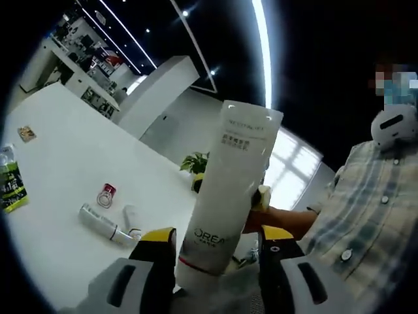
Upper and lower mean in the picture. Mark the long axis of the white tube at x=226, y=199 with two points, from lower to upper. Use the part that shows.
x=189, y=291 and x=255, y=103

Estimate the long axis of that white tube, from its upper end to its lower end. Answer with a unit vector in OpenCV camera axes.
(-0.34, 0.91, -0.22)

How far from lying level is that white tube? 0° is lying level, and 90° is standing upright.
68 degrees

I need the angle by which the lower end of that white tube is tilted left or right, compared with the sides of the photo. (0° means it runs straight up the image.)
left by 19 degrees

